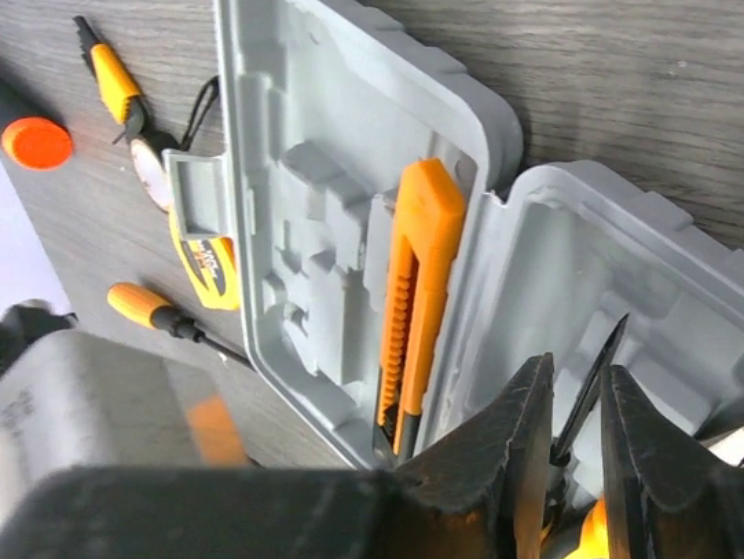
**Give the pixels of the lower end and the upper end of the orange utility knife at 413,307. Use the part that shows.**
390,458 and 436,158

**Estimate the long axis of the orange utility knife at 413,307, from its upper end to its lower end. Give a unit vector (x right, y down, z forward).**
x=-0.06, y=0.72, z=0.69

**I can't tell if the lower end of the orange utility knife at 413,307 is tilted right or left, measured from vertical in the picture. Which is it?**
left

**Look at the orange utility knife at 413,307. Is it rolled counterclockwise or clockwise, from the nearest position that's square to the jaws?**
clockwise

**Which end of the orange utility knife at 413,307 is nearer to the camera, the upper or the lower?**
upper

